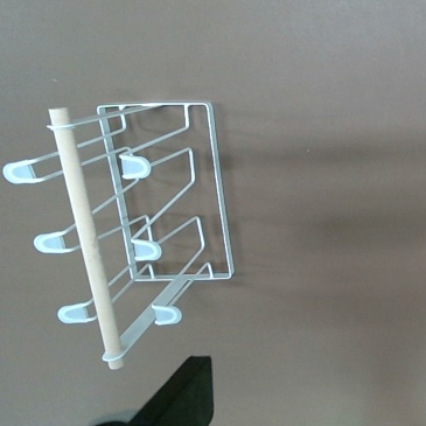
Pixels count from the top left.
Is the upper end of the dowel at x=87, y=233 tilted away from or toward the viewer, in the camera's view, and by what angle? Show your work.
Ends: upper x=58, y=108; lower x=115, y=356
Axis, lower to upper (right, down, forward): x=-0.13, y=-0.94, z=-0.31
Result: 19° toward

